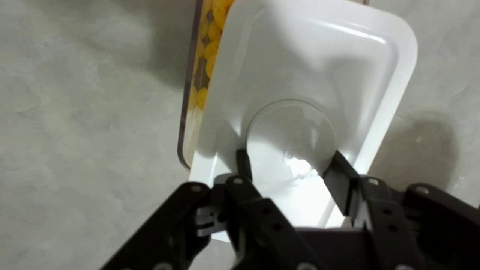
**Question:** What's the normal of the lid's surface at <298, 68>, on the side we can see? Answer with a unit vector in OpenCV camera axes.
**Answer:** [0.00, 0.35, -0.94]

